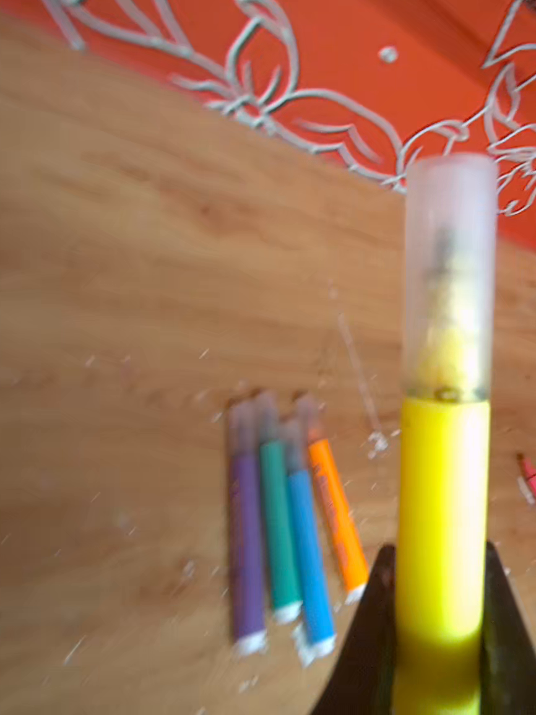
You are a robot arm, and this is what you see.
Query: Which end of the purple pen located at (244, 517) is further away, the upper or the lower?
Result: upper
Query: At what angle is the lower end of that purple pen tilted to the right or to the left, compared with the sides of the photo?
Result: right by 3°
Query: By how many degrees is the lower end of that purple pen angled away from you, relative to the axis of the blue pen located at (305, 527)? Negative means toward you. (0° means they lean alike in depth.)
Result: -1
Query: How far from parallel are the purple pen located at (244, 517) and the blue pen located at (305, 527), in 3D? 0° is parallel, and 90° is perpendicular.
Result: 2°
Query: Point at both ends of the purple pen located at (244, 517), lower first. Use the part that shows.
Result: (251, 652) and (239, 402)
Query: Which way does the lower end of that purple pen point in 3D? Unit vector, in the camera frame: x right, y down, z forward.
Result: (0.09, 0.83, -0.55)
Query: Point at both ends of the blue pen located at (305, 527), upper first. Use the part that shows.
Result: (289, 418) and (323, 656)
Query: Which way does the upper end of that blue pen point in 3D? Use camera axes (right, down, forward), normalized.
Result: (-0.11, -0.84, 0.52)
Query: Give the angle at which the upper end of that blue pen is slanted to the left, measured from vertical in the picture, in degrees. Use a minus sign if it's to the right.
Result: 8
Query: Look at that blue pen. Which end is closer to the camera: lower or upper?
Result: lower
